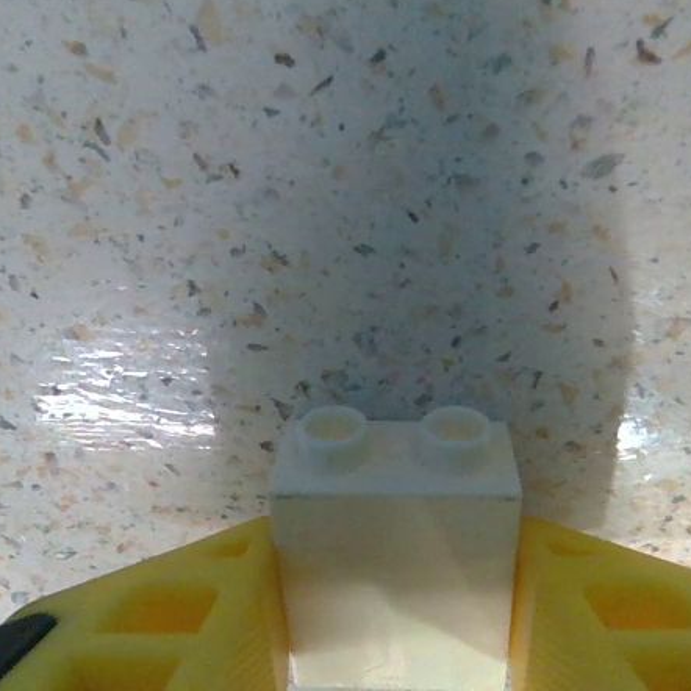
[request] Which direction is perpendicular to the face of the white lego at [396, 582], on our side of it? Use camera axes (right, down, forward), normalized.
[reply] x=-0.10, y=0.42, z=-0.90
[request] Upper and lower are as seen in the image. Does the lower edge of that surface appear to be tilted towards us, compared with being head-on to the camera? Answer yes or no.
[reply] no
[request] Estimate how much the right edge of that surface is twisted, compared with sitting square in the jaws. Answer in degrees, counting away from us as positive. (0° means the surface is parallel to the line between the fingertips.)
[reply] -2
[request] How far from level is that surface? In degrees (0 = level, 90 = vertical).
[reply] 3°
